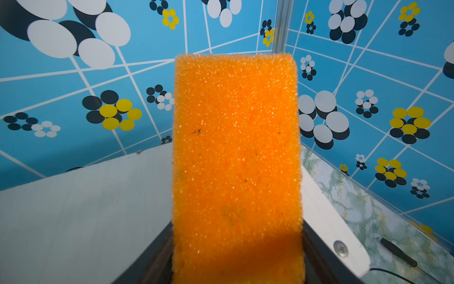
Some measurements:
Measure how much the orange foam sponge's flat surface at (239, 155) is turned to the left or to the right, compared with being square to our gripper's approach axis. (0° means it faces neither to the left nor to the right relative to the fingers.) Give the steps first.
Normal (right, down, forward): x=-0.08, y=-0.01, z=-1.00
Fingers: x=0.04, y=-0.50, z=0.87
Result: to the left by 2°
